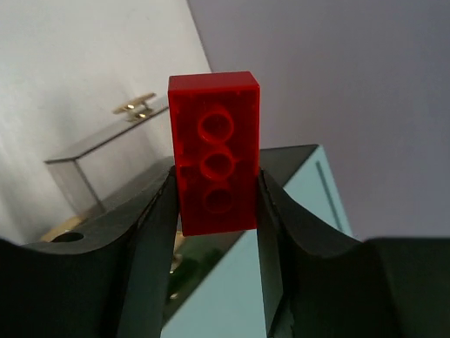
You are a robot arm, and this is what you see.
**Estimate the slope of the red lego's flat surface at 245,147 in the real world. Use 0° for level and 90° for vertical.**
48°.

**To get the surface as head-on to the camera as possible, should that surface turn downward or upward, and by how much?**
Turn it up by 24°.

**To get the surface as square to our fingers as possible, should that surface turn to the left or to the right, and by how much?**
Turn it left by 7°.

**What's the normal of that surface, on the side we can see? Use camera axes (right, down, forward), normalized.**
(0.09, 0.47, -0.88)

